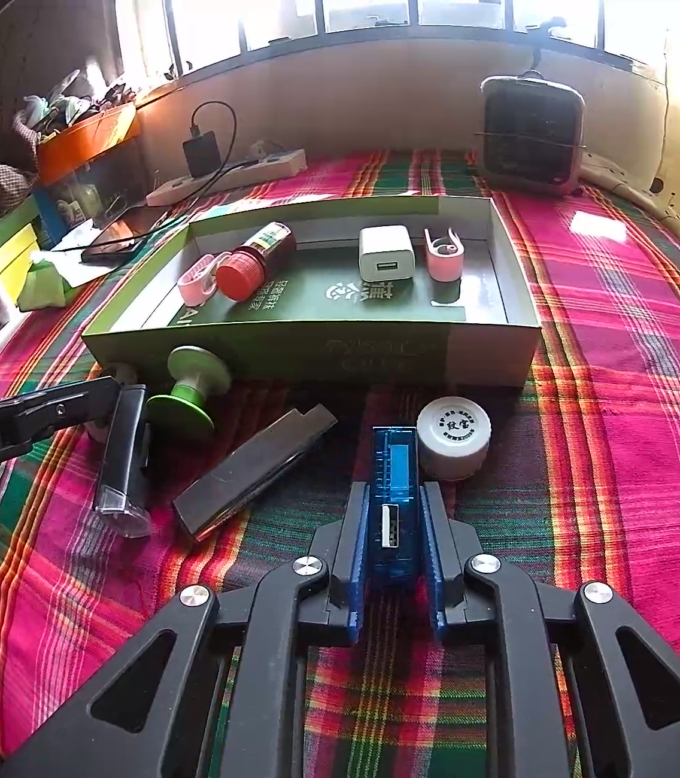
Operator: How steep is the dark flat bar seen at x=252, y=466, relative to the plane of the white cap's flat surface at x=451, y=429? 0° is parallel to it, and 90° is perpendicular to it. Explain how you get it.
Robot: Ends: left x=179, y=526; right x=327, y=407
Axis, right to left (right, down, forward): [-0.75, 0.57, -0.33]
Other normal: [-0.16, -0.64, -0.75]
Result: 1°
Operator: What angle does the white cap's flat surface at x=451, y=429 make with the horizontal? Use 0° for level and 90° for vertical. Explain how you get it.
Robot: Normal (right, down, forward): [-0.16, -0.64, -0.75]
Up: [-0.16, -0.66, -0.74]
Result: 1°
